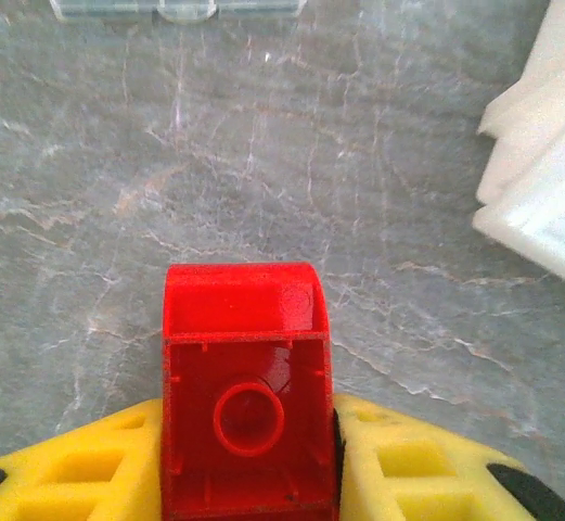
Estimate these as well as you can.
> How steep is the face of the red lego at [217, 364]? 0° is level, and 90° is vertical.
7 deg.
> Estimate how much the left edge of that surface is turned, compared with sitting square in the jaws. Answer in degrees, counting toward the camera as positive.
7
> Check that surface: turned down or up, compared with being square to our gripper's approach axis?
Up.
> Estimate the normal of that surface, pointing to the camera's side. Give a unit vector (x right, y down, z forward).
[0.16, -0.12, -0.98]
